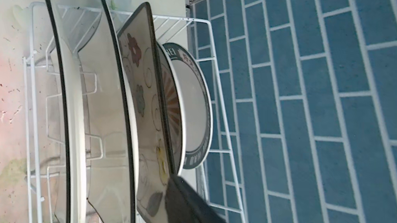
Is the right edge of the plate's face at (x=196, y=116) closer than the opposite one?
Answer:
yes
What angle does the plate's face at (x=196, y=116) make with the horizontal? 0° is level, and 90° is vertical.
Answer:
72°
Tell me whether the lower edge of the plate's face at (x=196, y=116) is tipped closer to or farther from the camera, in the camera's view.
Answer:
farther
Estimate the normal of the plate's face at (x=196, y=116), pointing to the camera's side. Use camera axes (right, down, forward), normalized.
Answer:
[-0.82, 0.08, -0.56]
